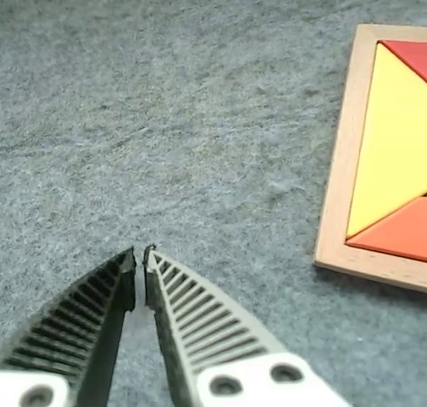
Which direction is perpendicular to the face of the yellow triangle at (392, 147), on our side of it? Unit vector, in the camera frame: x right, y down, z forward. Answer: [-0.12, -0.36, -0.92]
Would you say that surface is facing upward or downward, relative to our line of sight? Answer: Up.
